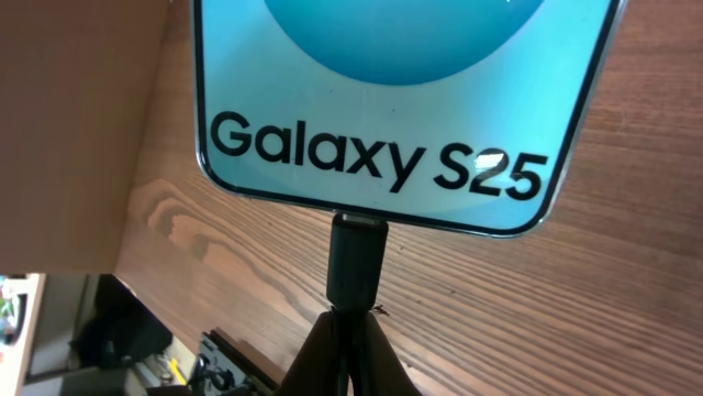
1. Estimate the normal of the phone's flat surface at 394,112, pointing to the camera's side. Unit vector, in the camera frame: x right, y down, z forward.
(-0.15, 0.29, -0.94)
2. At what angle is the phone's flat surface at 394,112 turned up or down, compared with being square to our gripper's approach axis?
7° up
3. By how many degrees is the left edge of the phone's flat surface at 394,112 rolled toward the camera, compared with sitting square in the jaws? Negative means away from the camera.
-8
